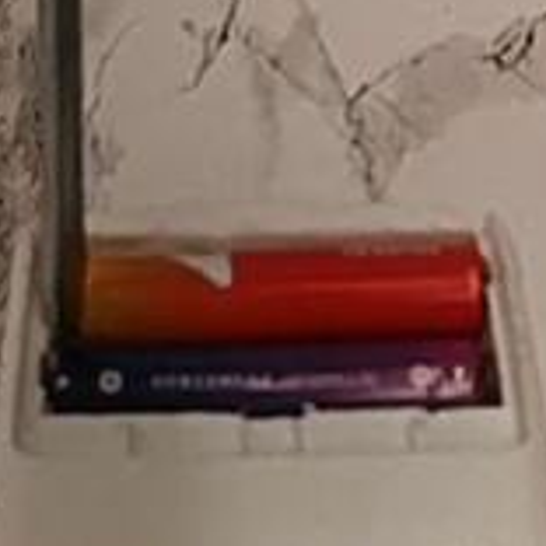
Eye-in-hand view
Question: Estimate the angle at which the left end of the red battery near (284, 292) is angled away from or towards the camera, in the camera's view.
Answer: 3° towards

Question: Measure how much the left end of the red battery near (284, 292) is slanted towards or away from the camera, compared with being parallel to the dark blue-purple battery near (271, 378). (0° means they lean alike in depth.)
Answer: 1° towards

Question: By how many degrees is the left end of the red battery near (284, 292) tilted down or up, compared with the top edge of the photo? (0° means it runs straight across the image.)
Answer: 2° down

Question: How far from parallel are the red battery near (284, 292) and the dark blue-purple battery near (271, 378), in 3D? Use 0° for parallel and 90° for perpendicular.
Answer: 1°

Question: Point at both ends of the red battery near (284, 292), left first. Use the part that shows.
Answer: (84, 297) and (485, 286)

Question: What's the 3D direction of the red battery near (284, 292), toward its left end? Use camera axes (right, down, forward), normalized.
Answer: [-1.00, 0.03, -0.04]

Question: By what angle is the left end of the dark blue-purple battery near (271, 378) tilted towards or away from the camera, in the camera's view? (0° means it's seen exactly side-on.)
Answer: 2° towards

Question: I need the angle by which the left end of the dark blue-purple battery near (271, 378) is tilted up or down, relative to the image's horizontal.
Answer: 1° down

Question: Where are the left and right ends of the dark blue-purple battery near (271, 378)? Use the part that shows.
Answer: (47, 379) and (495, 374)

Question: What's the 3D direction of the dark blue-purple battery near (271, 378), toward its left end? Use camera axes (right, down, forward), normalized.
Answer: [-1.00, 0.01, -0.03]

